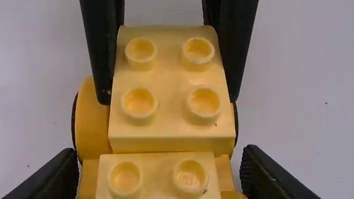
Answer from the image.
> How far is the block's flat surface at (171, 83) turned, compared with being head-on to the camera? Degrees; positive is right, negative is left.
2
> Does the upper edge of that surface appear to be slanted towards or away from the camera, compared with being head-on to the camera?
away
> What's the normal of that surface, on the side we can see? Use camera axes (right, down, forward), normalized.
[0.05, -0.41, -0.91]
